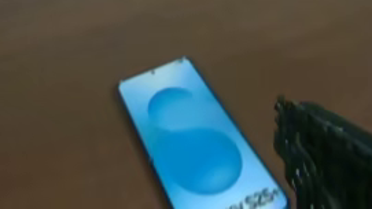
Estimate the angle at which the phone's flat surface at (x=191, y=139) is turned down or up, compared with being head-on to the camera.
up by 35 degrees

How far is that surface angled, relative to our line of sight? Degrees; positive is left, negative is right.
6

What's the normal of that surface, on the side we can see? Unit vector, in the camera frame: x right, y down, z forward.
x=-0.10, y=-0.62, z=-0.78

